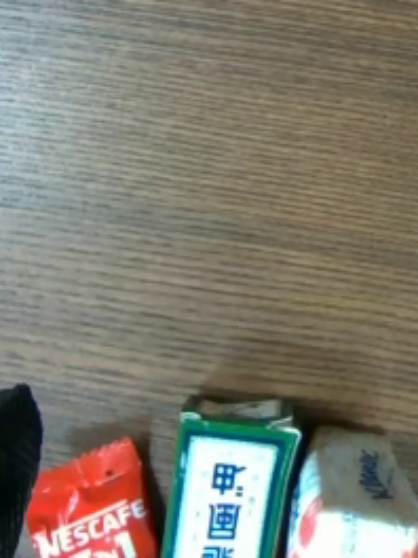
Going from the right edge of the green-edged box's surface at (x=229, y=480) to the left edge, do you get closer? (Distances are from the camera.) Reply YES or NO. NO
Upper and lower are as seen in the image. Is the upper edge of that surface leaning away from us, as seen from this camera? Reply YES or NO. NO
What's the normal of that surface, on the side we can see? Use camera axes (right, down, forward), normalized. (-0.19, 0.17, -0.97)
